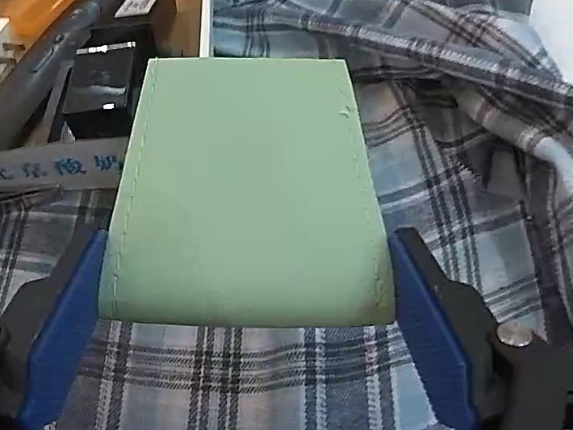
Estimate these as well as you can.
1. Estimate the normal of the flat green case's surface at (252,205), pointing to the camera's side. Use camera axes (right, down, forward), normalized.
[0.05, -0.56, -0.83]
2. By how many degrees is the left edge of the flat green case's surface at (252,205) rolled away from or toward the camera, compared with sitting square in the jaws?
1° away from the camera
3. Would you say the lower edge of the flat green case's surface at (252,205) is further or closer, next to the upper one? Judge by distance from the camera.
Closer
